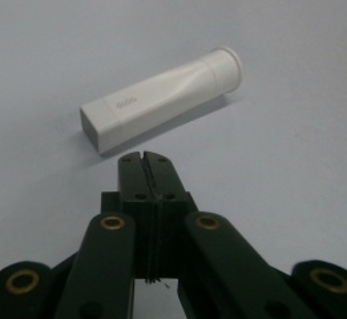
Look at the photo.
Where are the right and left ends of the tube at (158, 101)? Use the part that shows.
(240, 64) and (85, 133)
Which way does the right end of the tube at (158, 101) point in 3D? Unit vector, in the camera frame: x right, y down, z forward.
[0.80, -0.42, 0.42]
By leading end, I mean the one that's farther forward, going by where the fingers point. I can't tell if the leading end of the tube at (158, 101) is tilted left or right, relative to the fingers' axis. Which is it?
right
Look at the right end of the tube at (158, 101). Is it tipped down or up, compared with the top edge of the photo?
up
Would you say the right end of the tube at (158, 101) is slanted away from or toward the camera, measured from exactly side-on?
away
